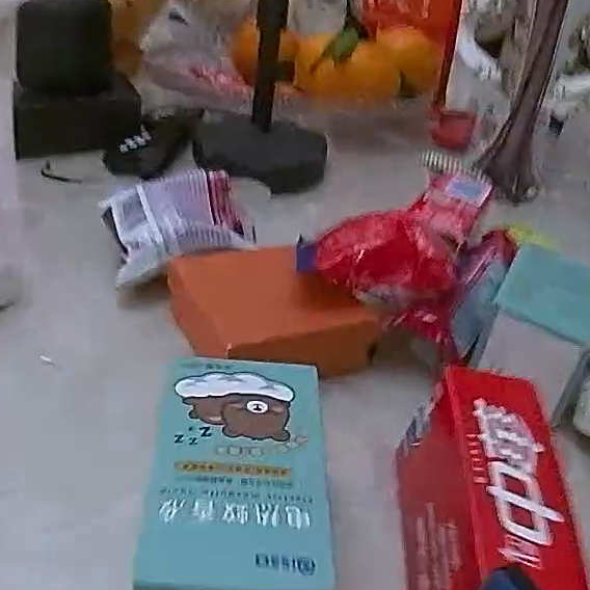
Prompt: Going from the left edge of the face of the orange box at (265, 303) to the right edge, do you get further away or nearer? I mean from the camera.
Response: further away

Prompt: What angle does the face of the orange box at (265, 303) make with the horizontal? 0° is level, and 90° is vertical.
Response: 3°

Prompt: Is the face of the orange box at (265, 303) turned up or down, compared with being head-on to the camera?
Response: up

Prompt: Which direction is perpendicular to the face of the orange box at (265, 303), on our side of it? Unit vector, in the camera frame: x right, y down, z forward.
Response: x=0.14, y=-0.82, z=-0.56

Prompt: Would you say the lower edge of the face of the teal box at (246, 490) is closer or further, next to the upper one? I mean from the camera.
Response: closer

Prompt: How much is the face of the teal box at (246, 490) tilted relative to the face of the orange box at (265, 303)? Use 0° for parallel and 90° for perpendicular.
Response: 3°

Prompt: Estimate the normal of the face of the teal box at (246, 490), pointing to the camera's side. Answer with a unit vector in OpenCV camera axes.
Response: x=0.13, y=-0.84, z=-0.52

